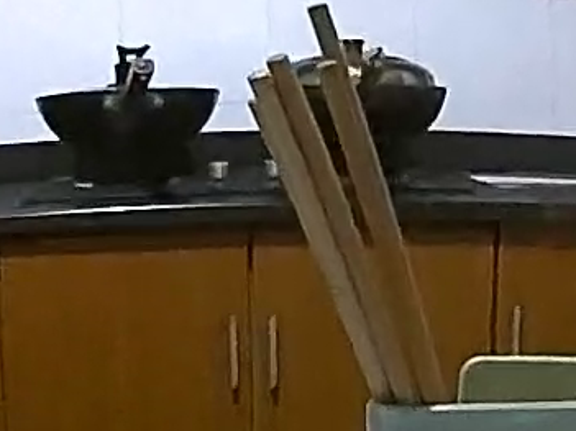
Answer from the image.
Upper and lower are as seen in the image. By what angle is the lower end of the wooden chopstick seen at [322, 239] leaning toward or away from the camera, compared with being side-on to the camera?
26° away.
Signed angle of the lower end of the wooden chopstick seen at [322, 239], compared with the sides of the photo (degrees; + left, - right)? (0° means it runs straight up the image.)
-22
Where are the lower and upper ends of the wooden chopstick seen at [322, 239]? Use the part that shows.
[386, 404] and [253, 76]
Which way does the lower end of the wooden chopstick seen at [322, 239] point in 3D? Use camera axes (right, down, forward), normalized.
(0.35, 0.85, 0.39)
